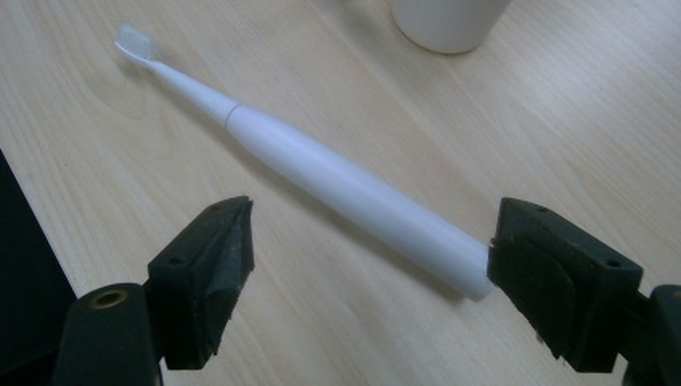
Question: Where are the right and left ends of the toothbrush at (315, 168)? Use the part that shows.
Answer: (495, 283) and (113, 40)

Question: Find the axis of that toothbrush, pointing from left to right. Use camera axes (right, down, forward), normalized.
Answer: x=0.83, y=0.53, z=-0.14

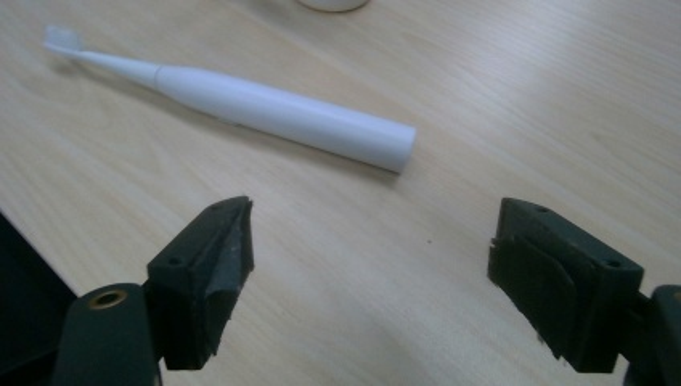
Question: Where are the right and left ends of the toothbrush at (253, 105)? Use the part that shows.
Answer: (410, 153) and (44, 42)

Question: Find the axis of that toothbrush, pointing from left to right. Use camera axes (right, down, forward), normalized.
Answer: x=0.94, y=0.31, z=-0.14

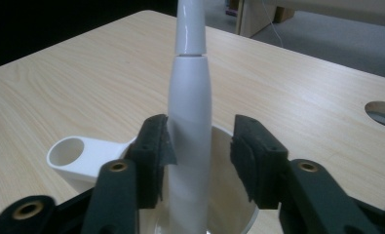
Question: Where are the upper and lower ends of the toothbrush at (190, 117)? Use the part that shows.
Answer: (192, 0) and (187, 233)

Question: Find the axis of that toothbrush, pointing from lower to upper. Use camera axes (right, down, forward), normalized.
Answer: x=0.02, y=-0.99, z=-0.16

